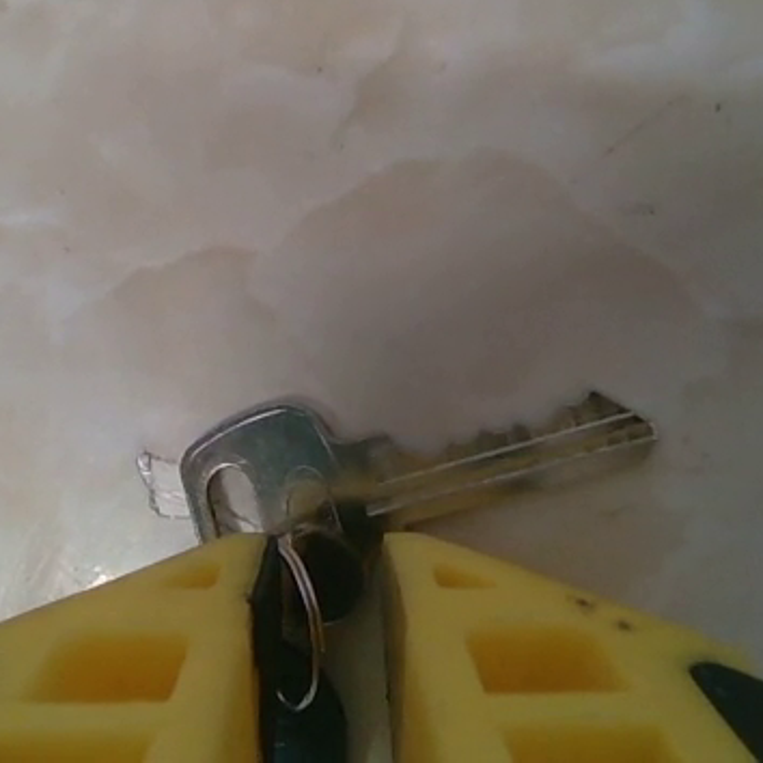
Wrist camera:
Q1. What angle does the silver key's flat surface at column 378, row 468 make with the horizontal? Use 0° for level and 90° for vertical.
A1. 1°

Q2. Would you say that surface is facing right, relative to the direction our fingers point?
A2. no

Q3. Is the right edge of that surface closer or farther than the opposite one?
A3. closer

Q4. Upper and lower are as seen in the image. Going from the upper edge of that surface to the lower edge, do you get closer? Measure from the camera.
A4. no

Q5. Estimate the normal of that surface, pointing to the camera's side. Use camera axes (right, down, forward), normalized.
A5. [-0.26, 0.13, -0.96]

